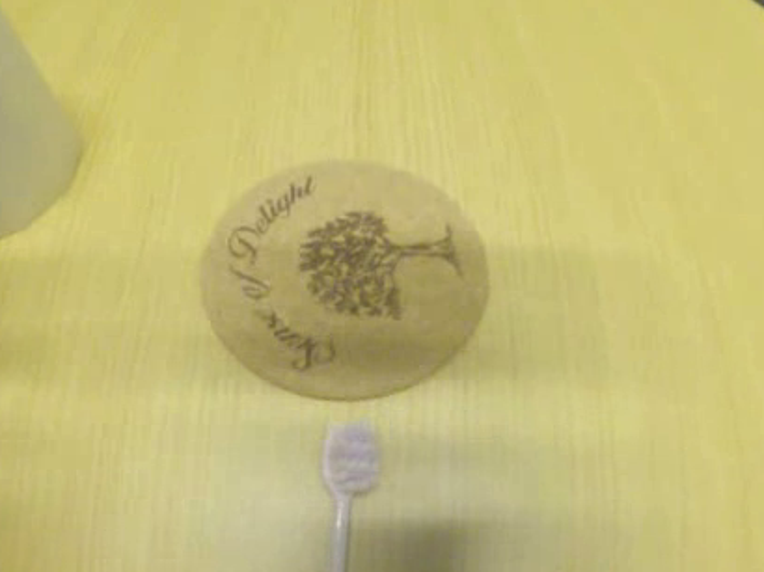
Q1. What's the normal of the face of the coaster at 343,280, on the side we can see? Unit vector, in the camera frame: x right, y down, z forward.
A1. (0.07, -0.45, -0.89)

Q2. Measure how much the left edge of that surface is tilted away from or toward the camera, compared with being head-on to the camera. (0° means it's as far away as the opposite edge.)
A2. Toward by 1°.

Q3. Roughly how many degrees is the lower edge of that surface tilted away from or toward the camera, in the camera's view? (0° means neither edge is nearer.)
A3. Toward by 27°.

